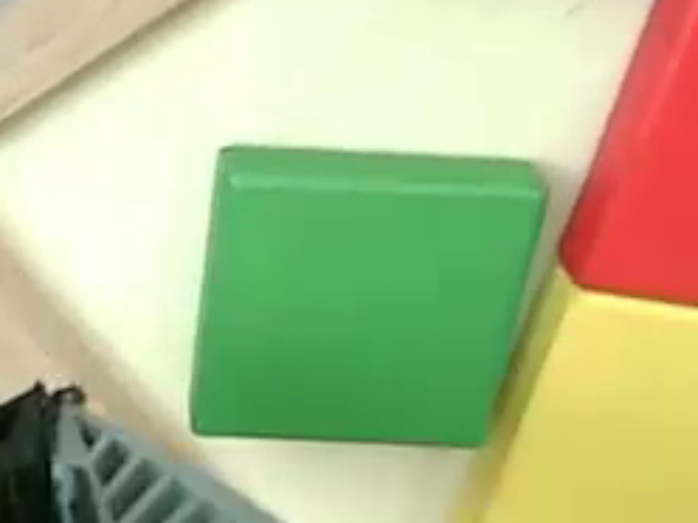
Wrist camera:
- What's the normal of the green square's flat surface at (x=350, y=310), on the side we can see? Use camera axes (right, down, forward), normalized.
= (0.13, 0.48, -0.87)
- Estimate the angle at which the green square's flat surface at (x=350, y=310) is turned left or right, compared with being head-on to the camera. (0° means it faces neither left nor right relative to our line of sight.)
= right by 9°
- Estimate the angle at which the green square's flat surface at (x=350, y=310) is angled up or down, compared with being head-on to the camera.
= down by 31°
